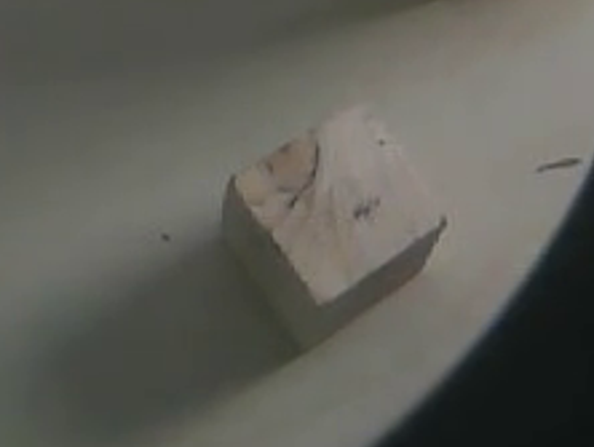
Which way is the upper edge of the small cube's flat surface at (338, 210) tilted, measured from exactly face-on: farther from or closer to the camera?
farther
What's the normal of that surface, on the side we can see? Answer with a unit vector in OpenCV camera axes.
x=0.09, y=-0.36, z=-0.93
